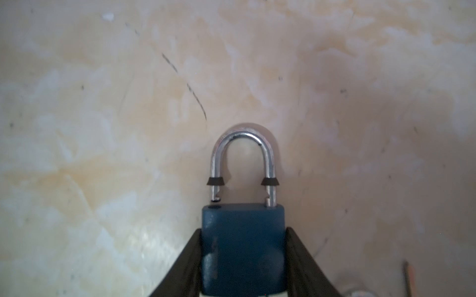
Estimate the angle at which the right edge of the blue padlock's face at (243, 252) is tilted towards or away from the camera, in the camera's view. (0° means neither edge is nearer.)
3 degrees away from the camera.
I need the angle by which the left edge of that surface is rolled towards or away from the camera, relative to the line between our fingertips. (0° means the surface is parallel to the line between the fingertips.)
1 degree towards the camera.
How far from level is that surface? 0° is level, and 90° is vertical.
5 degrees.
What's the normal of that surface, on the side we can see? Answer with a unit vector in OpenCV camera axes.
[0.01, -0.12, -0.99]
